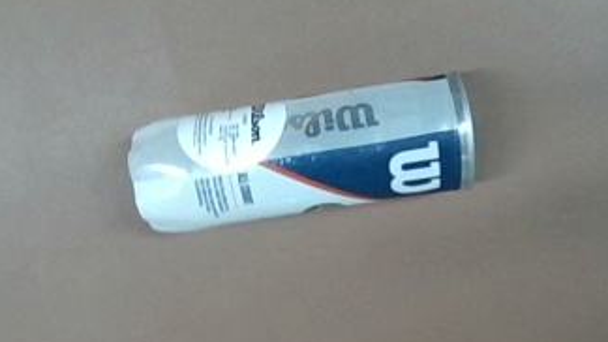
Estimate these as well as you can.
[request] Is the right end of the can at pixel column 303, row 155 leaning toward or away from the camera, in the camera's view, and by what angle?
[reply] 3 degrees toward the camera
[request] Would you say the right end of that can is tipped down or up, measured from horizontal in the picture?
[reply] Up
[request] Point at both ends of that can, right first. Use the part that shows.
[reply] column 478, row 124 and column 132, row 186
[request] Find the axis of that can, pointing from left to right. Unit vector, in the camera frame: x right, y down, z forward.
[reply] x=0.98, y=-0.17, z=-0.05
